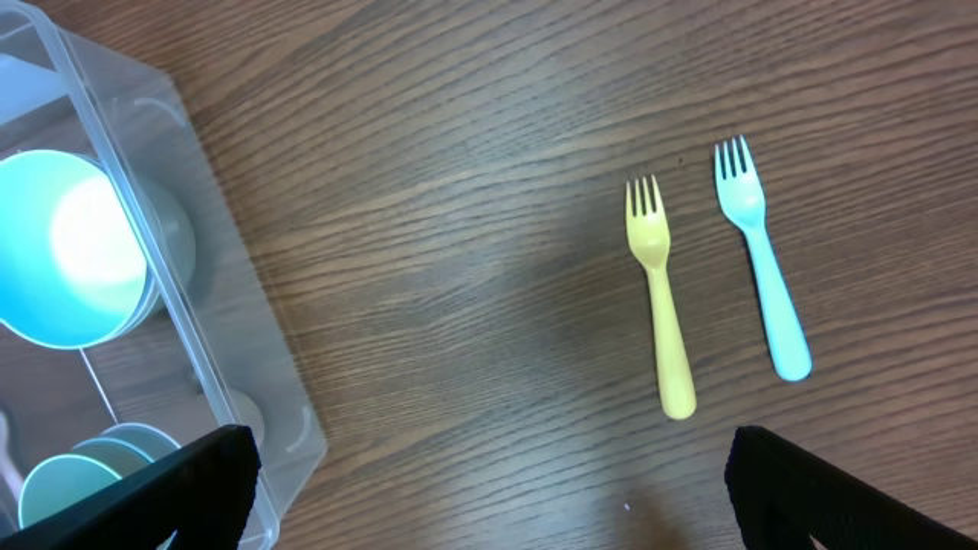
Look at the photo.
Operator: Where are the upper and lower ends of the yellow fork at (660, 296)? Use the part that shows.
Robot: (637, 179) and (683, 419)
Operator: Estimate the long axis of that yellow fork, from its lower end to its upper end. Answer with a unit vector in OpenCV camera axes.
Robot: (-0.22, -0.97, -0.10)
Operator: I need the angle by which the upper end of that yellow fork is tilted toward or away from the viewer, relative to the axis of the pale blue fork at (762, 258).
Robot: 2 degrees away
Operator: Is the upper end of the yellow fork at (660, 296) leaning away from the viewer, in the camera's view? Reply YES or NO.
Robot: NO
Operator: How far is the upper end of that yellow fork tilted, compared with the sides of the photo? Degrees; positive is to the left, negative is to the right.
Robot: 11
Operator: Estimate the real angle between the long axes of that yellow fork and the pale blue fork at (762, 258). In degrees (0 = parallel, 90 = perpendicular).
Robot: 8 degrees
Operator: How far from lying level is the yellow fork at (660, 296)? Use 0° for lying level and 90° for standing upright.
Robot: 1 degree
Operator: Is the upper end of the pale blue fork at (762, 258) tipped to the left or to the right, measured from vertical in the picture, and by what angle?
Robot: 18 degrees left
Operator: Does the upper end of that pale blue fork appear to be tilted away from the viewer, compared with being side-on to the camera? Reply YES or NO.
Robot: NO
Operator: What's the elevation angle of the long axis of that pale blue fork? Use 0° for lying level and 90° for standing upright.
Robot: 1 degree
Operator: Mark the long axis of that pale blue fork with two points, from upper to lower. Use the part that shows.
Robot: (724, 142) and (800, 380)
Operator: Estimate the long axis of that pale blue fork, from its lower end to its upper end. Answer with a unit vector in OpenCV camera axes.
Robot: (-0.35, -0.93, -0.10)
